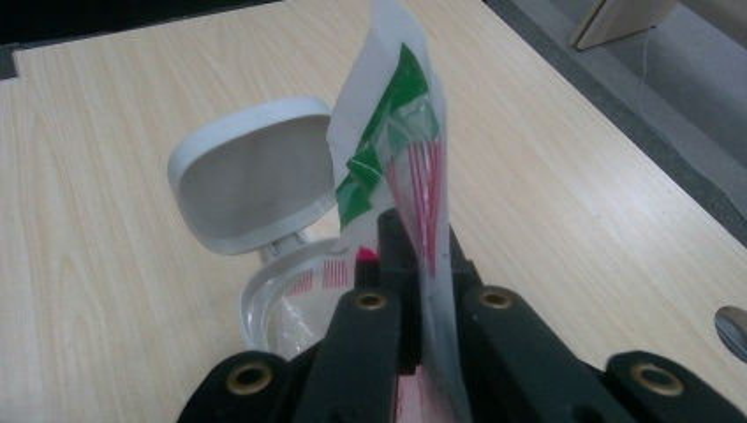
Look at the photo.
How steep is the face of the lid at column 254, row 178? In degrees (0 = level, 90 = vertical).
88 degrees

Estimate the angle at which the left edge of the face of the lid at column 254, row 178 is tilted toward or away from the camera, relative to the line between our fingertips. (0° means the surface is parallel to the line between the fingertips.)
toward the camera by 33 degrees

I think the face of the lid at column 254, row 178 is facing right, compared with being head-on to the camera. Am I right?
yes

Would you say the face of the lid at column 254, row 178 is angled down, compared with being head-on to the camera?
yes

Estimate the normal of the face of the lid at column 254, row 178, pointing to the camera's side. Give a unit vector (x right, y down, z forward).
(0.55, 0.74, -0.38)

